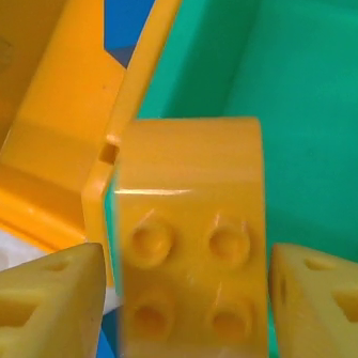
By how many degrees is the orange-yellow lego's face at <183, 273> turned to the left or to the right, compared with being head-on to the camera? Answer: 2 deg to the left.
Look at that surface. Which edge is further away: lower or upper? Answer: The lower edge.
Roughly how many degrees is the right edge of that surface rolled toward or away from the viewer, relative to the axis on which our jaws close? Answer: 2 deg toward the viewer.
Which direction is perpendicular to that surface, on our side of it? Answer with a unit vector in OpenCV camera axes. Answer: x=-0.05, y=0.28, z=-0.96
